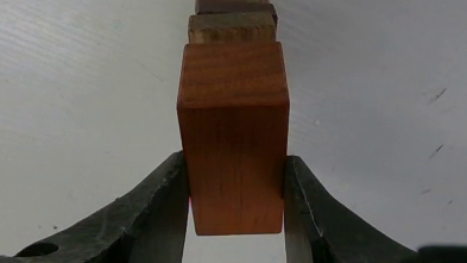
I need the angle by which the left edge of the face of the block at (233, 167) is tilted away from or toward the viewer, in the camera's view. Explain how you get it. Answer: Normal (right, down, forward): x=0.02, y=0.67, z=-0.74
Result: 2° toward.
